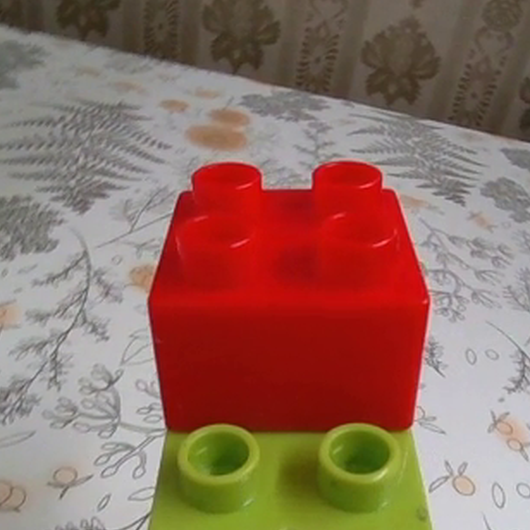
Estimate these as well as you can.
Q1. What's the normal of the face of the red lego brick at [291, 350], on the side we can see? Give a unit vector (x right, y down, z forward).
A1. [-0.03, 0.50, -0.86]

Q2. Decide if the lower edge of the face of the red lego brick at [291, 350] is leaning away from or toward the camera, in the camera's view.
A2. away

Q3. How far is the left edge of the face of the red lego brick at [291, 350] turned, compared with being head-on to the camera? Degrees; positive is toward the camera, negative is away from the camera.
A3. 0

